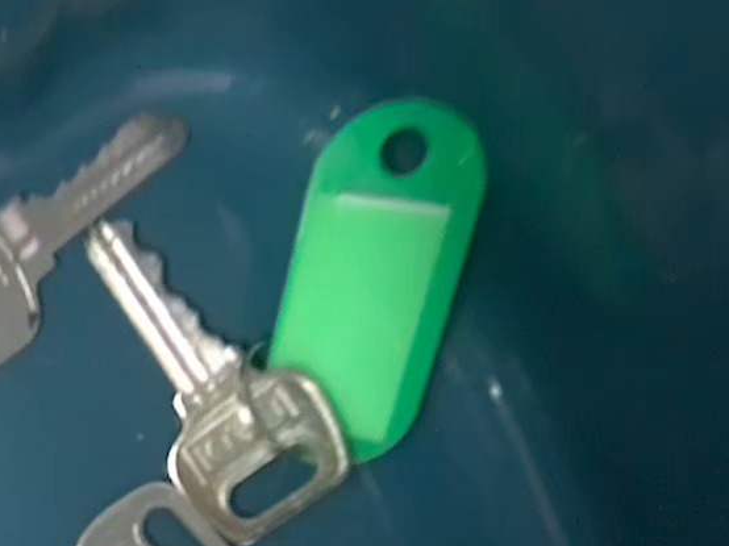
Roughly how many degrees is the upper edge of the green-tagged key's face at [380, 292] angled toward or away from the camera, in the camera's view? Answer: toward by 6 deg
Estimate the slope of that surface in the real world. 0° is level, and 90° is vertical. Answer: 22 deg
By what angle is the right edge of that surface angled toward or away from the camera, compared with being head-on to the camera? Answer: away by 15 deg
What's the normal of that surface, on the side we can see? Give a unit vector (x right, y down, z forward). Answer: [0.24, 0.08, -0.97]
